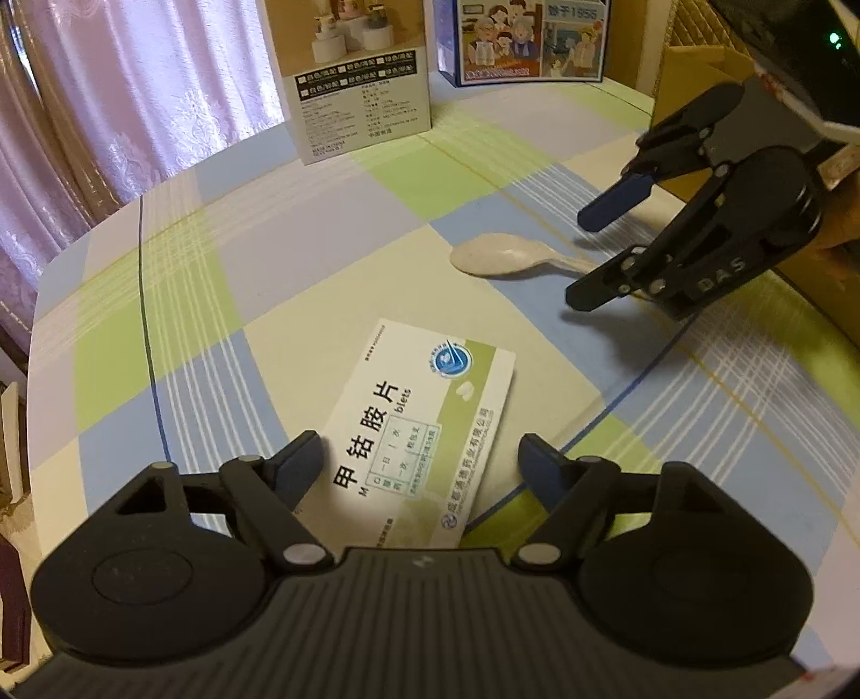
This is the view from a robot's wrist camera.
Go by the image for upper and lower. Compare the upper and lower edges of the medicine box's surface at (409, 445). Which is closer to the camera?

the lower edge

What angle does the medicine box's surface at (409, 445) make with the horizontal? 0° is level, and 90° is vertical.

1°

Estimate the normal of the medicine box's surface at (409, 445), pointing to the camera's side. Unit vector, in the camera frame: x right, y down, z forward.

[-0.02, -0.54, -0.84]

